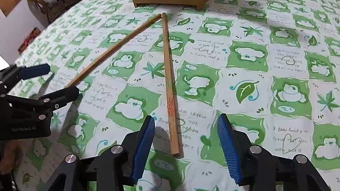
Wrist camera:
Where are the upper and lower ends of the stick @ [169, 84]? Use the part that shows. [164, 12] and [176, 156]
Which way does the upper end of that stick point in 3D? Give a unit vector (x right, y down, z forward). (-0.07, -0.83, 0.56)
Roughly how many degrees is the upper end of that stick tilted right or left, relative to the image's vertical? Left by 5°.
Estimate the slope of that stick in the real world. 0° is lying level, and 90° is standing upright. 0°.
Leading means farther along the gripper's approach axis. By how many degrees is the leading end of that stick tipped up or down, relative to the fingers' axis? Up by 35°.
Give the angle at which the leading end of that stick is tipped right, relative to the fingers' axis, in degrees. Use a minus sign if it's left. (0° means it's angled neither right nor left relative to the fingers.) -9
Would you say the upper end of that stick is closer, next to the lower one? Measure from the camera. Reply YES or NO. NO
